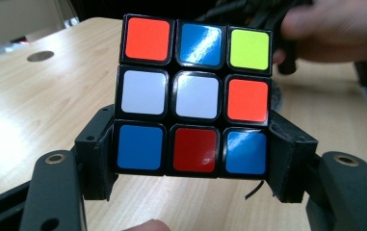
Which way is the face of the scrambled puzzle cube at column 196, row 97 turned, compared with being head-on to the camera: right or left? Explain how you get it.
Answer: Normal (right, down, forward): x=0.13, y=-0.02, z=-0.99
Result: right
